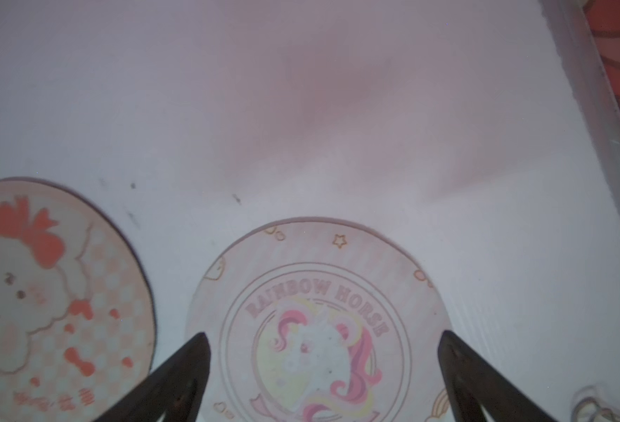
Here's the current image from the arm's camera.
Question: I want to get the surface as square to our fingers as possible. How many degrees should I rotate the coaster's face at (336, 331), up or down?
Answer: turn it down by 21°

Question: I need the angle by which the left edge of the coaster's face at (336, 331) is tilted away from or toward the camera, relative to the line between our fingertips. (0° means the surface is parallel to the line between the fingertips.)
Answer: away from the camera by 4°

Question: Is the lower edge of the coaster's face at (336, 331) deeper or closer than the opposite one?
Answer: deeper

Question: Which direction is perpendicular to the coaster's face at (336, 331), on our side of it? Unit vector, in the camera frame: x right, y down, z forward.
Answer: [-0.15, 0.10, -0.98]

